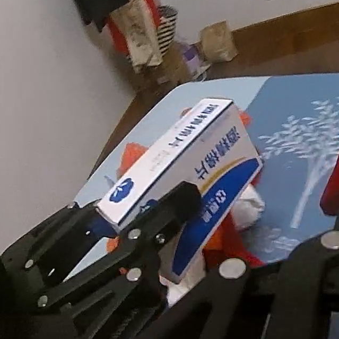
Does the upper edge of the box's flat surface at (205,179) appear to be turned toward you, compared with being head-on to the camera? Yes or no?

Yes.

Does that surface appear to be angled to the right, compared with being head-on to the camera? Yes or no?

Yes.

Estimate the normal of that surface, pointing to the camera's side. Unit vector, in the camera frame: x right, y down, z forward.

(0.47, 0.15, -0.87)

